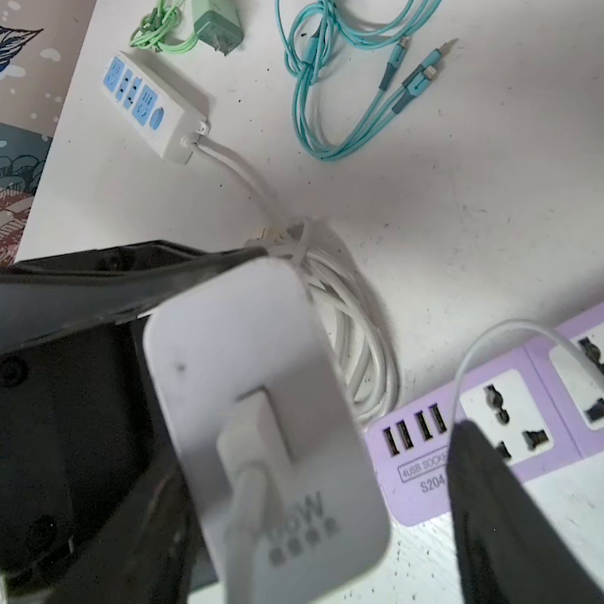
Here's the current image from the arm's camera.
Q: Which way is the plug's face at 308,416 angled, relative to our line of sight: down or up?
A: down
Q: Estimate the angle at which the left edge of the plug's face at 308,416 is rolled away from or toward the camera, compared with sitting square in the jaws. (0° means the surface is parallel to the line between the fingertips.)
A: 2 degrees away from the camera
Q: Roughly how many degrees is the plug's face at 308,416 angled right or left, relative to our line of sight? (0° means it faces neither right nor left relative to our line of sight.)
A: 4 degrees left
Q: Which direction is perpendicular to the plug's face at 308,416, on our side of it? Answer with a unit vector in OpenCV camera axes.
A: (-0.08, 0.09, -0.99)
